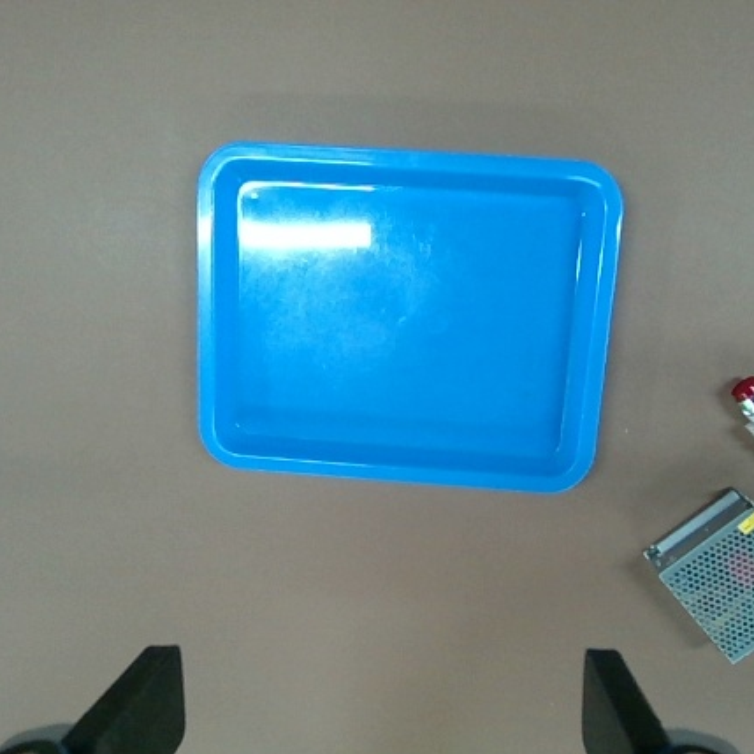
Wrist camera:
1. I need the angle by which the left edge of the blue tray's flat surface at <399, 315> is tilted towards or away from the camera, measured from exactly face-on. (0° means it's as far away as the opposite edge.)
5° away from the camera.
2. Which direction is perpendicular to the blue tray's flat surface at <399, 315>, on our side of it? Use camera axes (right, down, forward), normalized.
[-0.12, 0.14, -0.98]
